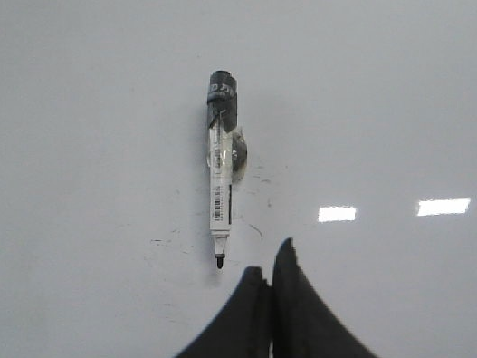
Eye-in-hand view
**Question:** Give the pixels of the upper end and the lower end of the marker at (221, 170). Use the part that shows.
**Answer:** (222, 71) and (219, 267)

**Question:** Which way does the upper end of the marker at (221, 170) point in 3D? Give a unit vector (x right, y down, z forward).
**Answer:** [0.02, -1.00, 0.07]

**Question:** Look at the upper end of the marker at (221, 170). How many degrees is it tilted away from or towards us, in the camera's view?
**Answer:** 5° away

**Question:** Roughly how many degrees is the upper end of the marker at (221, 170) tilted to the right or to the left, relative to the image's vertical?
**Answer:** 1° right

